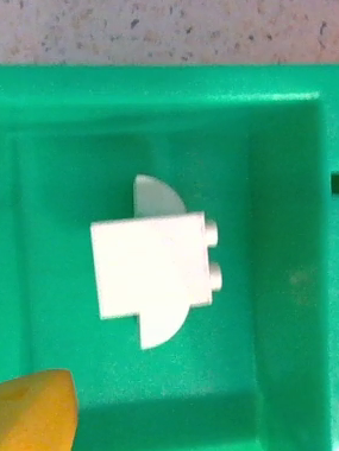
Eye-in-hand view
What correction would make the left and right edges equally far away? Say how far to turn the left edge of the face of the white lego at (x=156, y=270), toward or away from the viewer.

Turn it 1° away from the viewer.

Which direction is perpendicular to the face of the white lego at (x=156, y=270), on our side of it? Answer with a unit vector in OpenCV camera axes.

[0.05, 0.05, -1.00]

